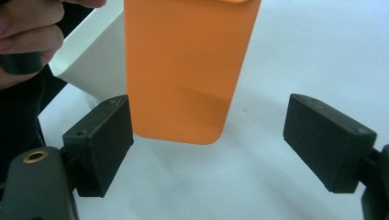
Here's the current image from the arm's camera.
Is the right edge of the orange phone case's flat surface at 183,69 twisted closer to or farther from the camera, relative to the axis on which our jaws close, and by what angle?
Closer to the camera by 3 degrees
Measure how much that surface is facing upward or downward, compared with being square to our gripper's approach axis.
Downward by 15 degrees
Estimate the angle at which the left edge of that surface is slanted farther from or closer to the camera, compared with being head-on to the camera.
Farther from the camera by 6 degrees
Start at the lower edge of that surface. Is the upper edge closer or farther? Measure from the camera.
Closer
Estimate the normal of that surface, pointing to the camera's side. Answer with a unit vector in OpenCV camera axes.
[-0.05, 0.54, -0.84]
